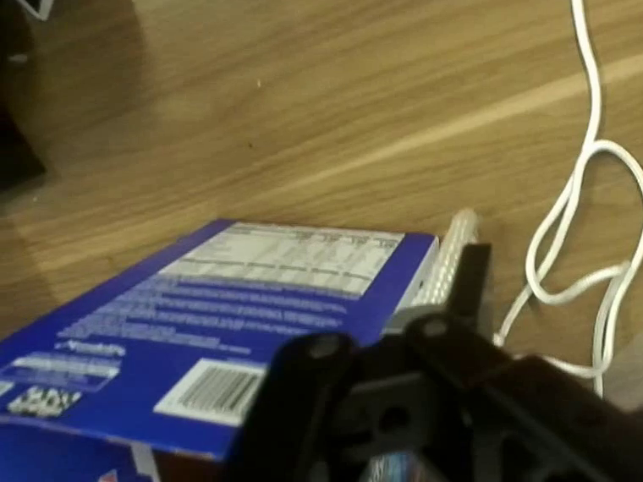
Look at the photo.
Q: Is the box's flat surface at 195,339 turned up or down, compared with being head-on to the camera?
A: up
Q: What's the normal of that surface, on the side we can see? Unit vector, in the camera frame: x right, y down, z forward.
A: [-0.03, -0.92, -0.39]
